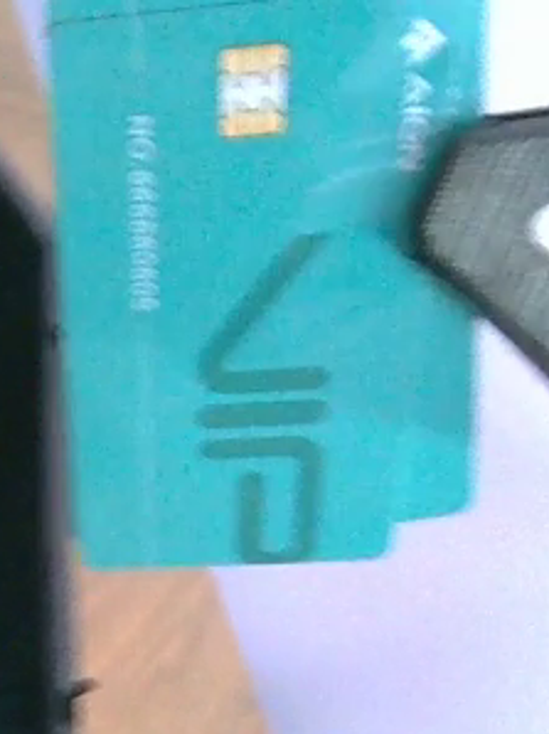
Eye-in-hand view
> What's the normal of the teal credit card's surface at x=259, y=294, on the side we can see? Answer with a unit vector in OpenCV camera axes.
x=0.20, y=0.29, z=-0.94
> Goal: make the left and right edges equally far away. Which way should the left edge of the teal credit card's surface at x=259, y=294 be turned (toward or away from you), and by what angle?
turn it 11° away from me
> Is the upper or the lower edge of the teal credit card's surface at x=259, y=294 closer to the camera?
the upper edge
